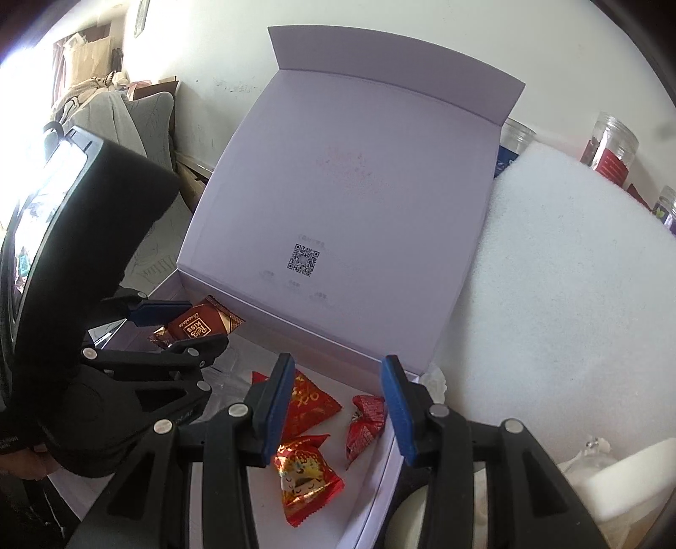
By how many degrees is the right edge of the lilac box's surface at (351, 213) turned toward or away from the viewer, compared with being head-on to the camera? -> 5° toward
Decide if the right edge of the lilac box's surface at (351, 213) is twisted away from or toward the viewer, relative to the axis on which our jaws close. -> toward
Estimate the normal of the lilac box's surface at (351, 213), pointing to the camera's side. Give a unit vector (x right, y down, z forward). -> (-0.13, -0.07, -0.99)
